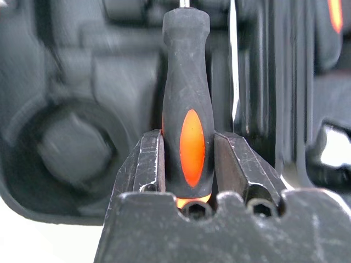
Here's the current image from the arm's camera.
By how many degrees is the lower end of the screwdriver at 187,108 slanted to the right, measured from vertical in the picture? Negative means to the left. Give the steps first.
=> Ends: lower 191,207; upper 183,0
Result: 2
